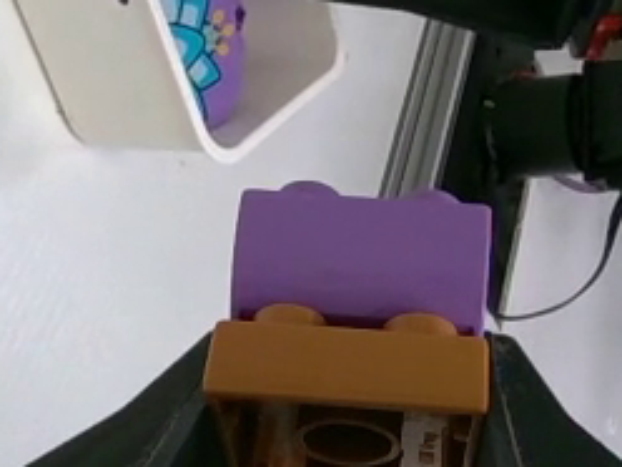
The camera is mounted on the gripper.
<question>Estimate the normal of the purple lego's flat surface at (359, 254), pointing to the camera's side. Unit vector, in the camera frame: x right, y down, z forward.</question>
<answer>x=-0.07, y=-0.22, z=-0.97</answer>
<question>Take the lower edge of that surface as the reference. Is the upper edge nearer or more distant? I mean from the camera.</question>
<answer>More distant.</answer>
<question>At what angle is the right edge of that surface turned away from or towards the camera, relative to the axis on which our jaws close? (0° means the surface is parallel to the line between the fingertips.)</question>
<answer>0°.</answer>
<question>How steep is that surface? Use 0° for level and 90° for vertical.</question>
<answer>61°.</answer>
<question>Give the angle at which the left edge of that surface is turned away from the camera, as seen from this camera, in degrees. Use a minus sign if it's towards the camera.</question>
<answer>2</answer>
